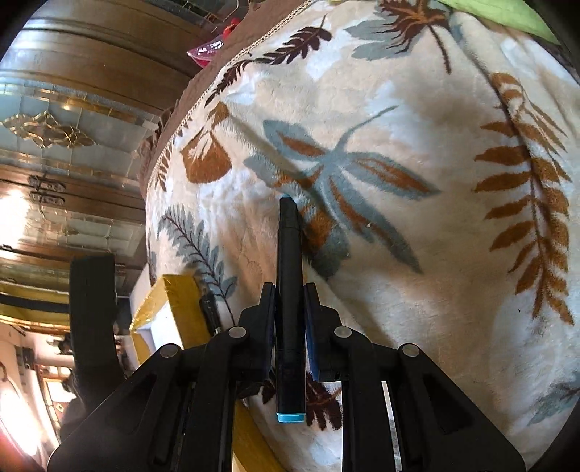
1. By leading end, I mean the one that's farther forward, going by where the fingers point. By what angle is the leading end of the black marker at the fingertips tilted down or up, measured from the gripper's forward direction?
up by 41°
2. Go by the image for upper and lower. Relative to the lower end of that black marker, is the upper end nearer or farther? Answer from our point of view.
farther
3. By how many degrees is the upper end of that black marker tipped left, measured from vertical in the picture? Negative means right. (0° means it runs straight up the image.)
0
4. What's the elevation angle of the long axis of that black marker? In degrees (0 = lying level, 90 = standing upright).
22°
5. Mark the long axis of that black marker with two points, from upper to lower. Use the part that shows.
column 289, row 197 and column 291, row 422
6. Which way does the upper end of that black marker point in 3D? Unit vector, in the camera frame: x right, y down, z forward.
[-0.01, -0.82, 0.57]
